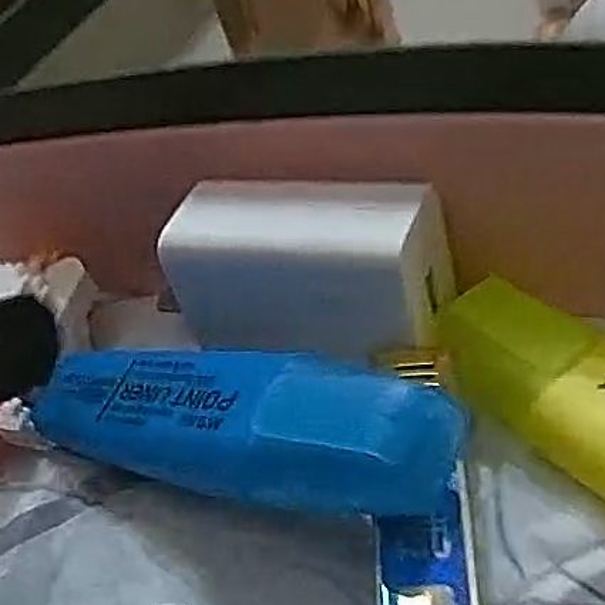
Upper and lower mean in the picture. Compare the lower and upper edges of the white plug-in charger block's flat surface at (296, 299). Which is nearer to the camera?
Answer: the upper edge
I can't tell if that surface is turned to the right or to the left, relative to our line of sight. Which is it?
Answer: left
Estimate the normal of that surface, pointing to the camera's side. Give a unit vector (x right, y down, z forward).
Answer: x=-0.39, y=0.63, z=-0.67
